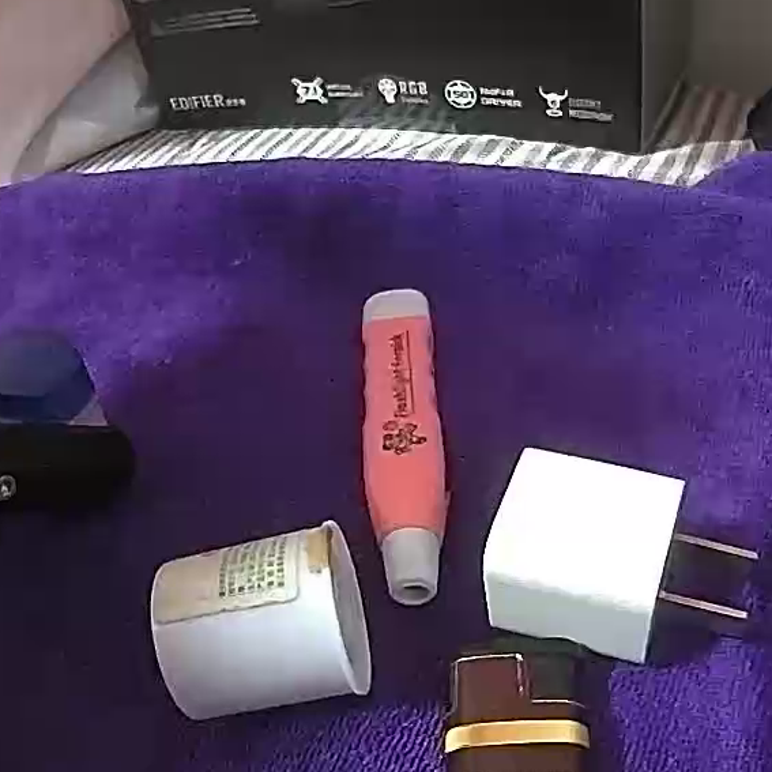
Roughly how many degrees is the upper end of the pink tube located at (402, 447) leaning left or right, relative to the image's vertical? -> 4 deg left
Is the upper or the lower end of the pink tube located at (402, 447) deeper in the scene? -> upper
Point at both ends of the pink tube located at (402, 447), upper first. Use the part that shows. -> (391, 289) and (415, 606)
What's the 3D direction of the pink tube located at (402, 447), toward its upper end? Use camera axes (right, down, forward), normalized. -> (-0.04, -0.68, 0.73)
